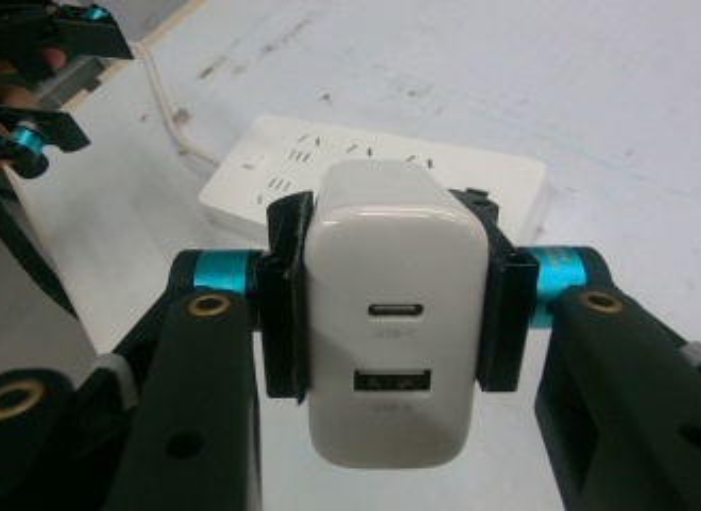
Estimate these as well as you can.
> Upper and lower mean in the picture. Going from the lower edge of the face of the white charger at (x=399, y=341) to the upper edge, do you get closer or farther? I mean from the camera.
closer
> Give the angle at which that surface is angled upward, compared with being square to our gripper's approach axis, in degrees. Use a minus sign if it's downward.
-1
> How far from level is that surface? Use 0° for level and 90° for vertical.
55 degrees
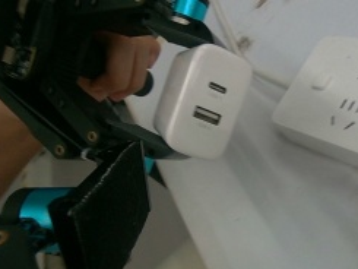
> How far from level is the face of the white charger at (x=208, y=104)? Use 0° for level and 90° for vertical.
65 degrees
